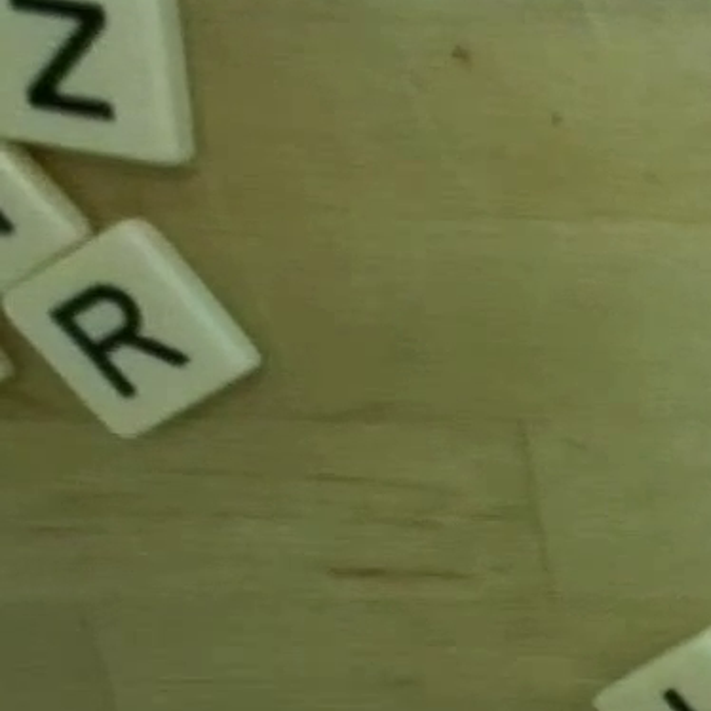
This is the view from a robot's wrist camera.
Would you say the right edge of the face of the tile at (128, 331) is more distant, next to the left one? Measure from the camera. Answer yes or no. No
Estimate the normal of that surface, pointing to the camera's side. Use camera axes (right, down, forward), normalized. x=-0.42, y=0.23, z=-0.88
